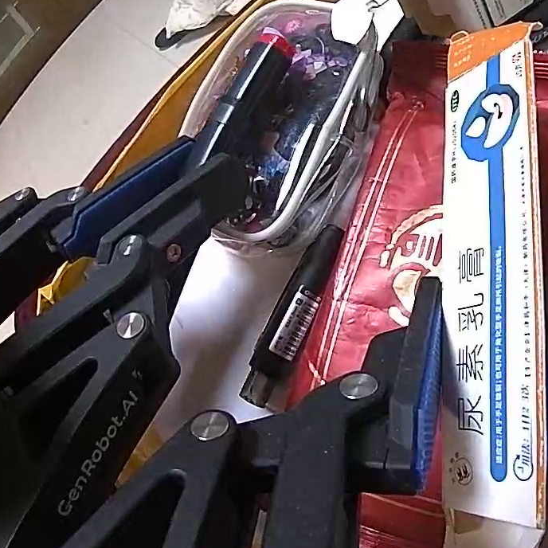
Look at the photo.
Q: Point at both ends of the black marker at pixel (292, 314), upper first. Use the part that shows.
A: (336, 226) and (252, 403)
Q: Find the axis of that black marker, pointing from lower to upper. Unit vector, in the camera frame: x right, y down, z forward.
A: [0.47, -0.88, 0.04]
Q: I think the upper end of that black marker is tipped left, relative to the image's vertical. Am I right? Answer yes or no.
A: no
